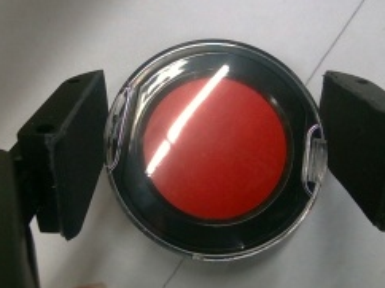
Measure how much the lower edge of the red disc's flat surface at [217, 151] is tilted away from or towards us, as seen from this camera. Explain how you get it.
Normal (right, down, forward): [0.00, -0.16, -0.99]
Result: Towards us by 8°.
